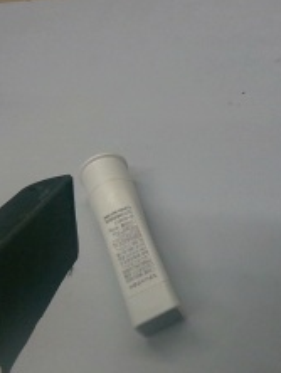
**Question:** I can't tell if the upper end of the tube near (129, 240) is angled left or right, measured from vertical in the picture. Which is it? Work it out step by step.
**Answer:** Ends: upper (98, 156); lower (162, 328)
Result: left

